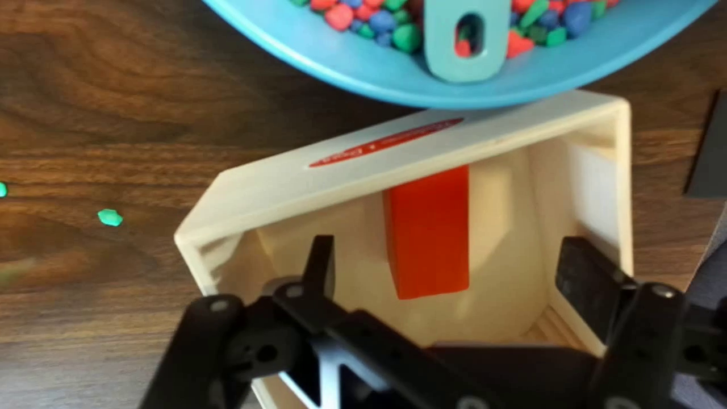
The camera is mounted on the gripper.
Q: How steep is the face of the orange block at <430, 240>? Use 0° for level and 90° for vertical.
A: 5°
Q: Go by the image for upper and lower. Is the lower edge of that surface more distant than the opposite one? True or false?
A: true
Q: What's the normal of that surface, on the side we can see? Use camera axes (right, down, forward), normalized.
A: x=0.05, y=0.43, z=-0.90
